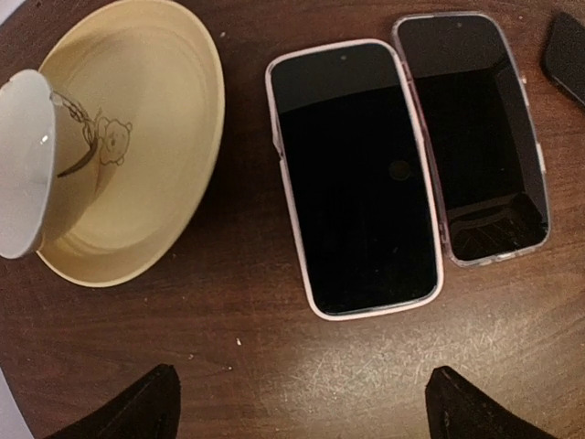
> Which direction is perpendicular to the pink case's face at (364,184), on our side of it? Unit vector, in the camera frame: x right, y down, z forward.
[-0.15, 0.04, -0.99]
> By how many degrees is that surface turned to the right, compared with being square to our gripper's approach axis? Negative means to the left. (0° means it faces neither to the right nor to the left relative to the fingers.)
-7
